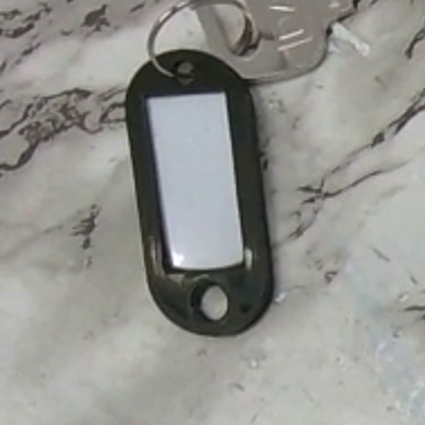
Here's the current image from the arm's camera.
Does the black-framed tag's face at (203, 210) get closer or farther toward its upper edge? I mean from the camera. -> farther
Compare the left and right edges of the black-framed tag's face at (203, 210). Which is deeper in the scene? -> left
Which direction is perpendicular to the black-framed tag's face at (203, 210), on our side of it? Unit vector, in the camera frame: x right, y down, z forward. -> x=-0.49, y=-0.16, z=-0.86
